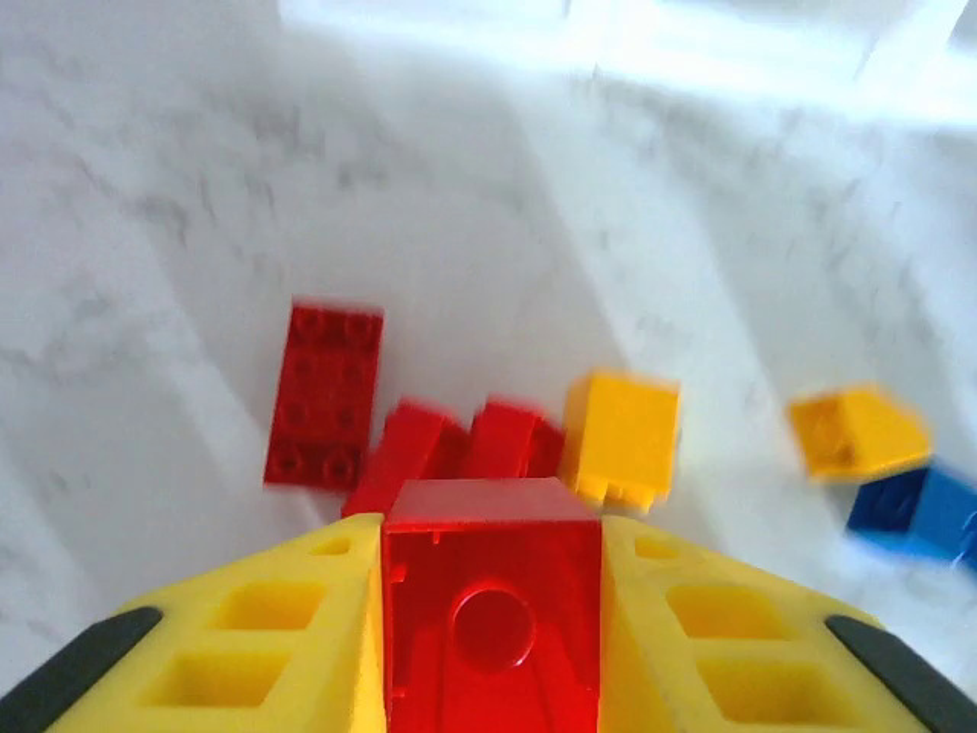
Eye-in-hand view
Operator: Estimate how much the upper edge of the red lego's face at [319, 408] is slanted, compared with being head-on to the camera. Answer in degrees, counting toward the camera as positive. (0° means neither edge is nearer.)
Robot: -6
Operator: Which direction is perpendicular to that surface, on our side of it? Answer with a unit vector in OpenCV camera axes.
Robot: (0.12, -0.17, -0.98)
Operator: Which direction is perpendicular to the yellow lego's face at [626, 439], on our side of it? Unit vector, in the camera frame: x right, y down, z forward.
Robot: (0.12, -0.22, -0.97)
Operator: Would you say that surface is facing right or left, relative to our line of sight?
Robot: right
